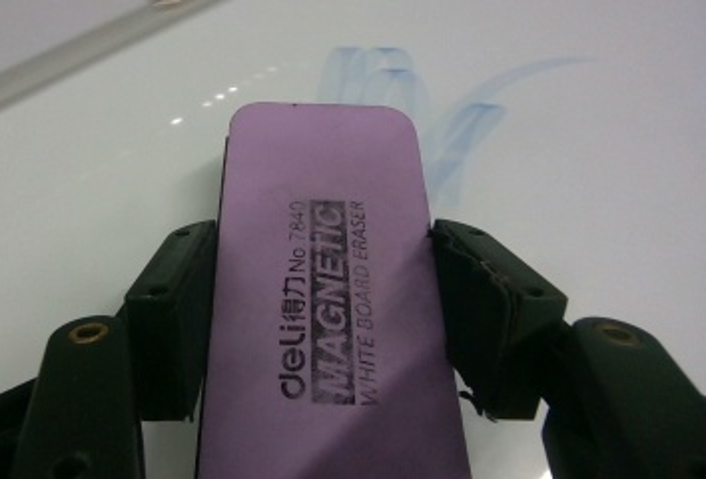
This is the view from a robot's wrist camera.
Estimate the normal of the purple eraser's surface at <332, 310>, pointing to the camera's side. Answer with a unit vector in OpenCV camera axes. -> x=0.17, y=-0.43, z=-0.88
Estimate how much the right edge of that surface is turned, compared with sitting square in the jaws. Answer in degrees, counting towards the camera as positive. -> -2
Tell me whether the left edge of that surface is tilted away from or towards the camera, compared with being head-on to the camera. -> Towards the camera
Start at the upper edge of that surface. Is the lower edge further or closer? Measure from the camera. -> Closer
